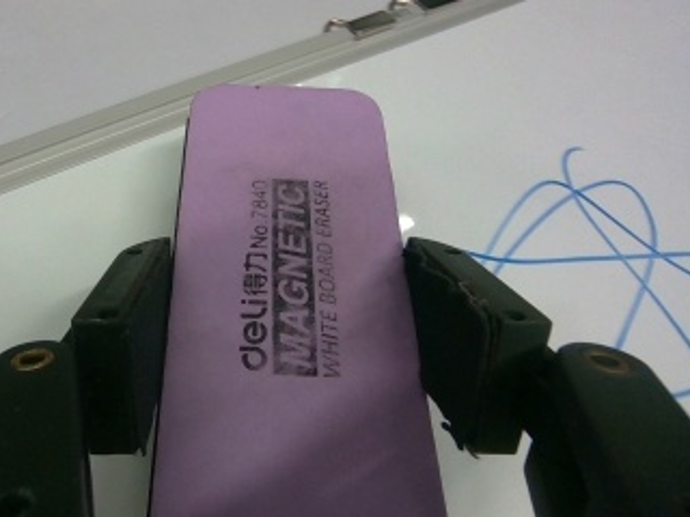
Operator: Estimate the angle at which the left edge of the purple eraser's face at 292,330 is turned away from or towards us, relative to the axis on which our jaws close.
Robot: towards us by 2 deg
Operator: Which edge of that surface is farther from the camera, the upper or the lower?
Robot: the upper edge
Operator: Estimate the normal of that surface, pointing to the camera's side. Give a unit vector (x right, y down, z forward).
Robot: [0.23, -0.44, -0.87]
